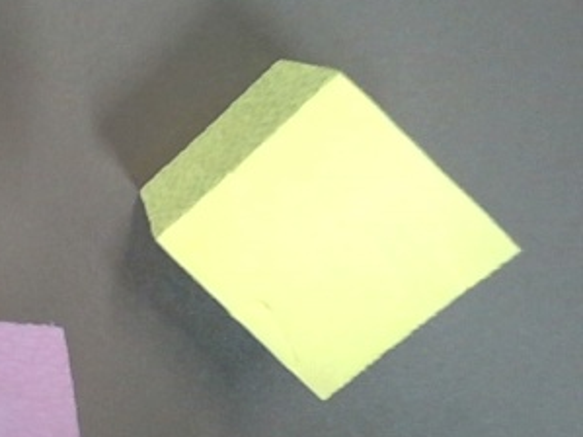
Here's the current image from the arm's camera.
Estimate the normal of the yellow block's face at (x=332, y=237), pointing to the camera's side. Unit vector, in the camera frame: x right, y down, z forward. x=0.22, y=0.24, z=-0.94
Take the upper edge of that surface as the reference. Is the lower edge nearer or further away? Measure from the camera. further away
